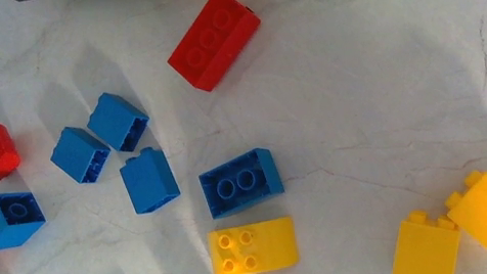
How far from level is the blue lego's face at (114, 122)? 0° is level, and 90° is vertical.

1°

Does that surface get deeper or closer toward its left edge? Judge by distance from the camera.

deeper

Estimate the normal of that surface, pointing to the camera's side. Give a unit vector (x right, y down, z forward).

(-0.50, -0.07, -0.86)

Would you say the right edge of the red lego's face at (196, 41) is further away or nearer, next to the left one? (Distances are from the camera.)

nearer

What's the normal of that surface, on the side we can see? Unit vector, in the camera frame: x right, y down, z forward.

(-0.40, 0.01, -0.92)

